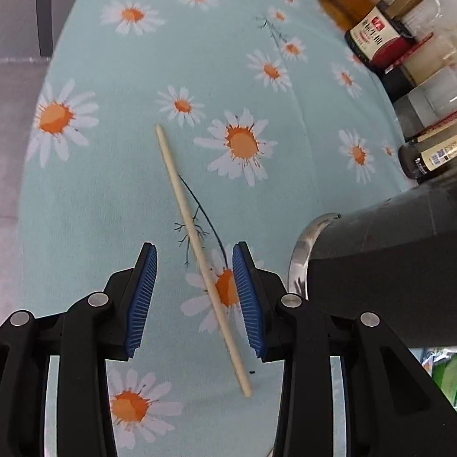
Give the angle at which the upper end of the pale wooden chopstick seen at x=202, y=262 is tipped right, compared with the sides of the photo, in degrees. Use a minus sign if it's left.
-19
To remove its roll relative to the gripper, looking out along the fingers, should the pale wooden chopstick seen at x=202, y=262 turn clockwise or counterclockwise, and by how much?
Turn it 21 degrees clockwise.
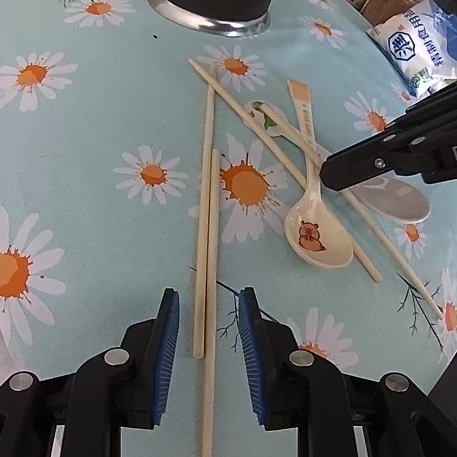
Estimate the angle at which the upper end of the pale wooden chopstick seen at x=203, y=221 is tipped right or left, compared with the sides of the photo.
3 degrees right.
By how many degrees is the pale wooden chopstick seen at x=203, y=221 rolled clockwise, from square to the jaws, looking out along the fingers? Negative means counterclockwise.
2
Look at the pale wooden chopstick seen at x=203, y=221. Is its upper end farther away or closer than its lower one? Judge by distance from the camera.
Farther away.
